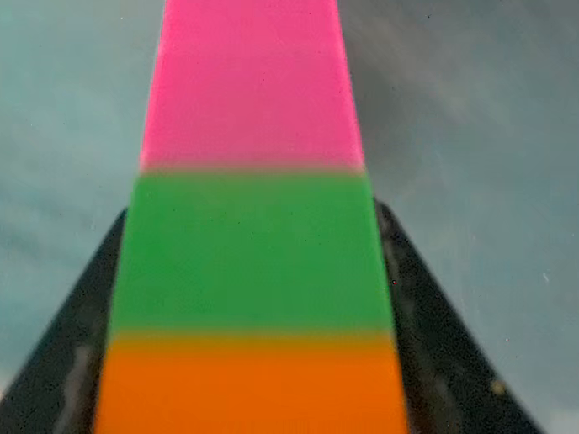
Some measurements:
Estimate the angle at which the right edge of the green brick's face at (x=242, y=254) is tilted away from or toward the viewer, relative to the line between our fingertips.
Away from the viewer by 1°.

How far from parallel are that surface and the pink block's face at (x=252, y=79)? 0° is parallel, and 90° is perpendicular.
3°.

